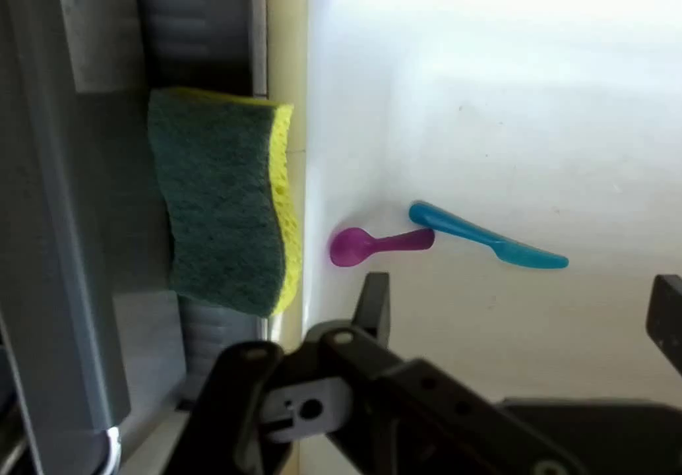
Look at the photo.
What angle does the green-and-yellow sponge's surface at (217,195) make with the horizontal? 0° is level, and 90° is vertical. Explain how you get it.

Normal (right, down, forward): (-0.42, 0.28, -0.86)
Up: (-0.27, 0.30, -0.92)
Result: 10°

